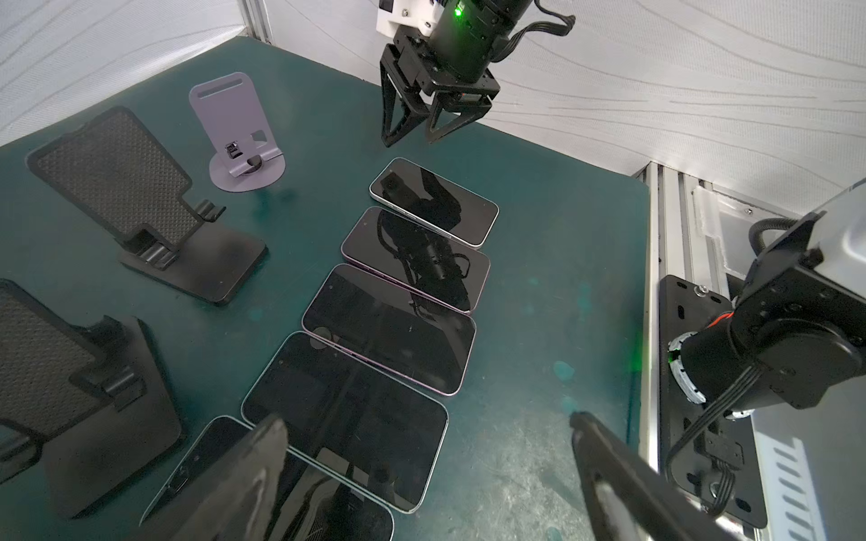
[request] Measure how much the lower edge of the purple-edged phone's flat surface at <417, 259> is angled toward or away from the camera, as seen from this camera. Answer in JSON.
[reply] {"direction": "toward", "degrees": 35}
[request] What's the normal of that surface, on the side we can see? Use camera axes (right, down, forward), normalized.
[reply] [0.13, -0.54, -0.83]
